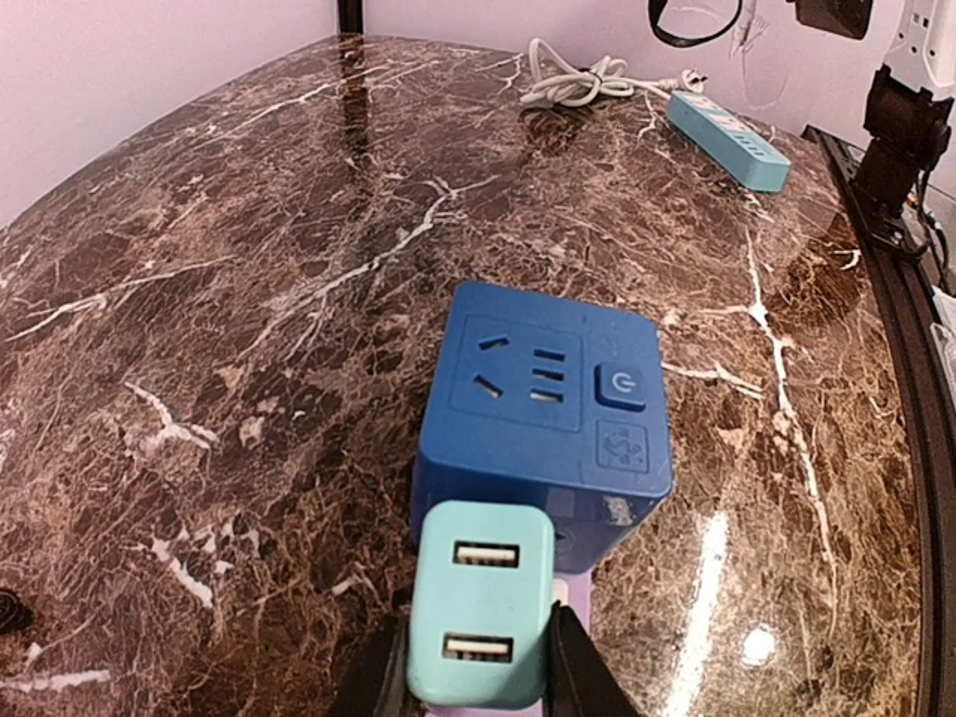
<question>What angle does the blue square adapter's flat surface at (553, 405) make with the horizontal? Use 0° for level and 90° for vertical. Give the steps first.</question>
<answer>Normal (right, down, forward): x=0.10, y=-0.61, z=-0.79
Up: x=0.07, y=-0.65, z=-0.76
Result: 3 deg</answer>
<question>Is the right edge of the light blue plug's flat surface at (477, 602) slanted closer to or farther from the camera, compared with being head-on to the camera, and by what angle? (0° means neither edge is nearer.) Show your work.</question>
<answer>Normal (right, down, forward): x=0.02, y=-0.58, z=-0.82
Result: 1 deg farther</answer>
